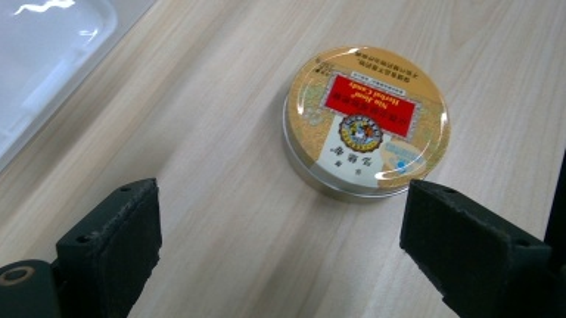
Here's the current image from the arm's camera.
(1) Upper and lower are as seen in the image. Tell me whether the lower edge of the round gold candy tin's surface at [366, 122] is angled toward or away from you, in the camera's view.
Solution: toward
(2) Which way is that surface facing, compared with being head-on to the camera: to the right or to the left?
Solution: right
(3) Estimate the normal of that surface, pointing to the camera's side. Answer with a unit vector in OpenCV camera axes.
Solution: [0.13, -0.40, -0.91]
